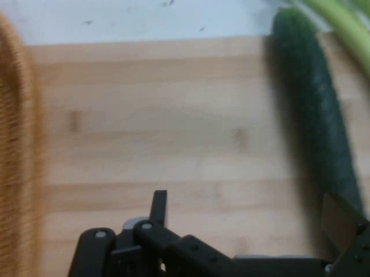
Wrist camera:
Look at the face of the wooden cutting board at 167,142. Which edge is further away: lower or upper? Upper.
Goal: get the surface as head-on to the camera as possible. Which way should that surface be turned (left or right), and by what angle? Turn it 6° right.
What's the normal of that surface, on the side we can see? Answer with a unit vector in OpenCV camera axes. x=-0.04, y=-0.22, z=-0.97
